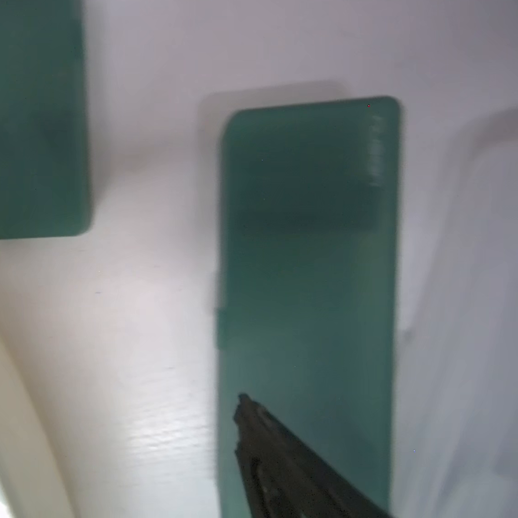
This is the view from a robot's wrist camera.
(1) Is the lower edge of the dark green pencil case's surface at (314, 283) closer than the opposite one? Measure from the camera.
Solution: nope
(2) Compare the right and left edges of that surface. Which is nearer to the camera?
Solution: left
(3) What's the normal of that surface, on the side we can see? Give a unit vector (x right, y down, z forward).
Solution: (0.30, 0.08, -0.95)
